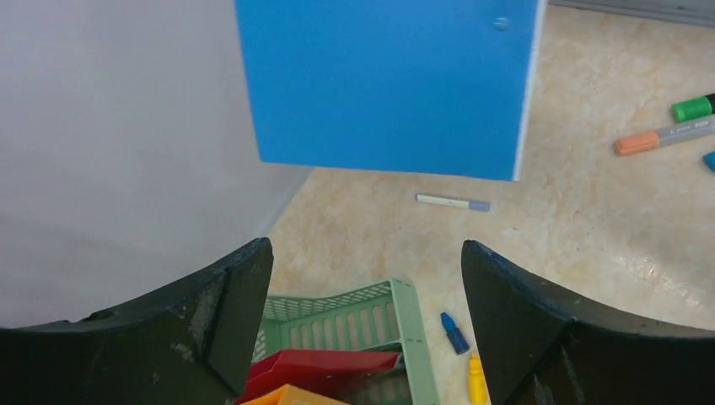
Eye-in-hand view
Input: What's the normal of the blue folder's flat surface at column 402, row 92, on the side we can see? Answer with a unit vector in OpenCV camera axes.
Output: (-0.26, 0.44, -0.86)
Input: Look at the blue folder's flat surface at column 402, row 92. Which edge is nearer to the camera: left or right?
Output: right
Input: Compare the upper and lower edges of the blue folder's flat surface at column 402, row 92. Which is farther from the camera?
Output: lower
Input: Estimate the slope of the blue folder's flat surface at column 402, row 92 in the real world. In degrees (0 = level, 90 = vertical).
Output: 48°
